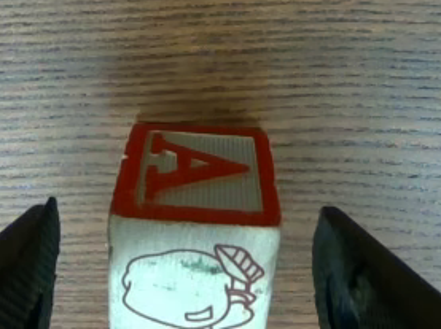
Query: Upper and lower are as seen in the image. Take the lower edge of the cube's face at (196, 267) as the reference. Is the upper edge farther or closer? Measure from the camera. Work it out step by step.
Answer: Normal (right, down, forward): x=-0.01, y=0.49, z=-0.87
Result: Closer.
